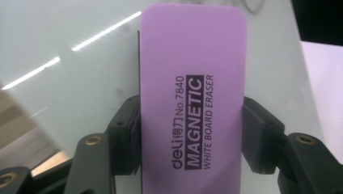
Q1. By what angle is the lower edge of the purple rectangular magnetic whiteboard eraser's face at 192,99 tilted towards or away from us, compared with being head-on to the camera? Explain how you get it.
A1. Normal (right, down, forward): (0.09, 0.08, -0.99)
Result: 5 deg away from us

